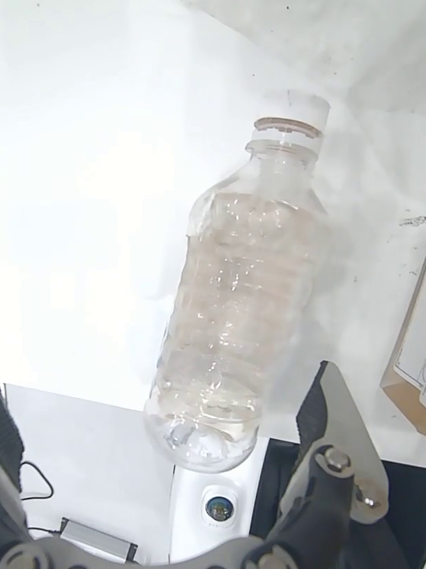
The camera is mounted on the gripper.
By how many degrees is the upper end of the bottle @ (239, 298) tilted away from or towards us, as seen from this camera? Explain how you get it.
Ends: upper (302, 92); lower (184, 467)
Axis, lower to upper (right, down, forward): [0.27, -0.96, -0.06]
Result: 6° towards us

